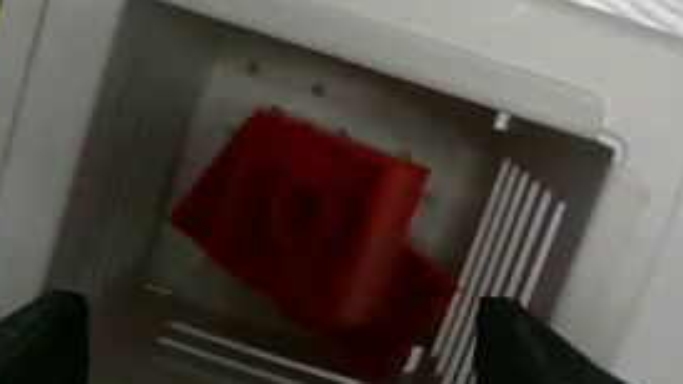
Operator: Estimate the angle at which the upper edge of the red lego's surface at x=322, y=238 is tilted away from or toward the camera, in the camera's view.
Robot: 2° away
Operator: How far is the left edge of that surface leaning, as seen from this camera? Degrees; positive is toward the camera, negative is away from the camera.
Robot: -23
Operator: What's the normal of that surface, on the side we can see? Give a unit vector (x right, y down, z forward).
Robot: x=-0.37, y=-0.07, z=-0.93
